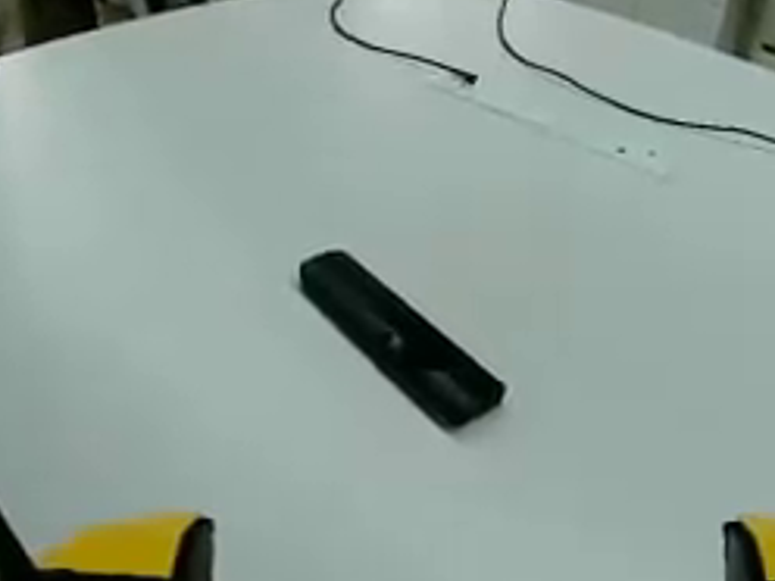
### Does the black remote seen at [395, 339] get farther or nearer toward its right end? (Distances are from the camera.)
nearer

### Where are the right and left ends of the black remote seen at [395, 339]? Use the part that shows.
[484, 418] and [308, 259]

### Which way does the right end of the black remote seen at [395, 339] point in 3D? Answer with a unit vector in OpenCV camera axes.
x=0.61, y=0.52, z=-0.60

